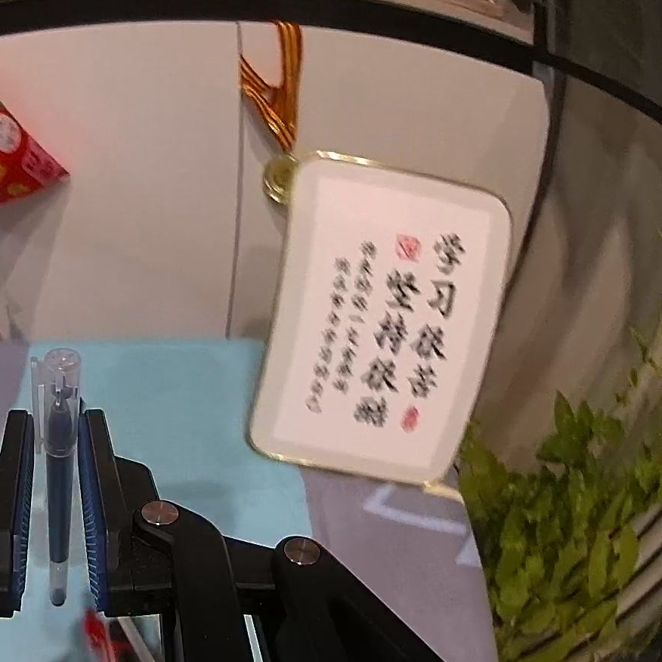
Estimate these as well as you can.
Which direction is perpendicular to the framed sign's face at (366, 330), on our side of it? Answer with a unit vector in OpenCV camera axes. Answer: [0.09, 0.22, -0.97]
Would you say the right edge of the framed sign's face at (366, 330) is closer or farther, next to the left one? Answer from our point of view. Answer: farther
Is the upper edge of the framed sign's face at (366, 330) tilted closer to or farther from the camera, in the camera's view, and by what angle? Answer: closer by 13 degrees
